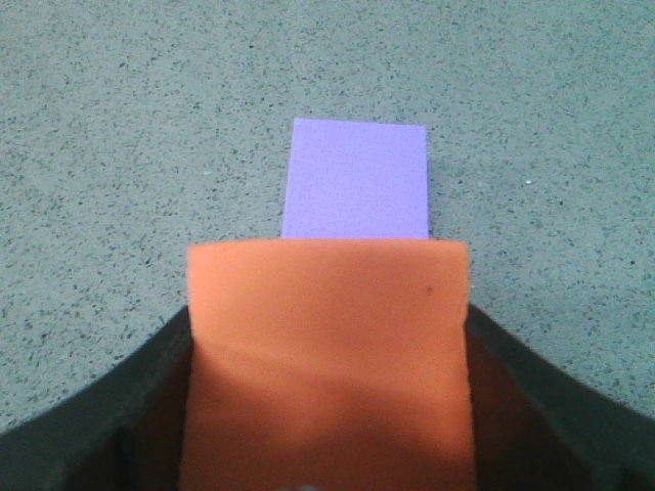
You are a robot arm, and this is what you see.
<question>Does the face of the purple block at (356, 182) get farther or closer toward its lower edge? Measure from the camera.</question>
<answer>closer</answer>
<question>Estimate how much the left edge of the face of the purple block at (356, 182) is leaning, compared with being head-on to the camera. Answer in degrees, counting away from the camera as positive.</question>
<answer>-4</answer>
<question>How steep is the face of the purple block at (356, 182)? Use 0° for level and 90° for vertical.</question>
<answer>1 degree</answer>
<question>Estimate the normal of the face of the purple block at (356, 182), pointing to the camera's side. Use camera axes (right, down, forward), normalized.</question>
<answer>[0.00, -0.40, -0.92]</answer>
